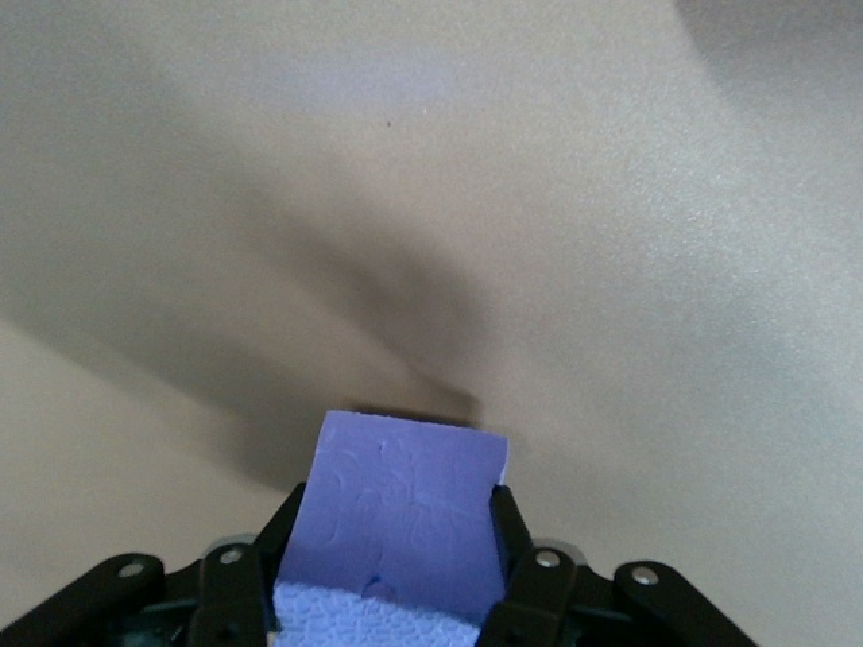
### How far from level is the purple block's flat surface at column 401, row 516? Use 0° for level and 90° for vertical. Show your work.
Normal (right, down, forward): x=0.14, y=-0.81, z=-0.57
Up: x=-0.04, y=0.45, z=-0.89
Result: 82°

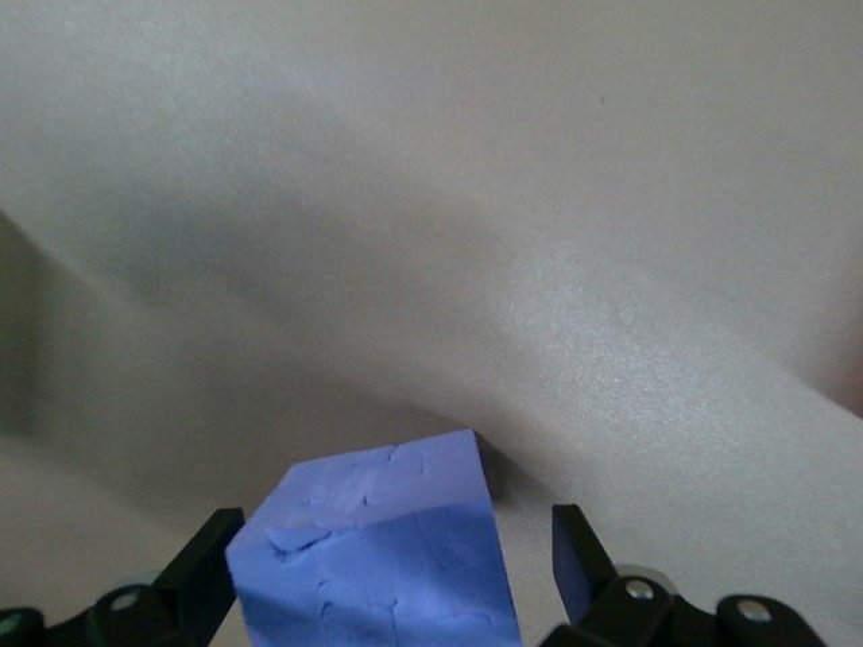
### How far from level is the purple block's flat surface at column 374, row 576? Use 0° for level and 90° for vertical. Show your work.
Normal (right, down, forward): x=-0.06, y=-0.04, z=-1.00
Up: x=-0.02, y=0.07, z=-1.00
Result: 6°

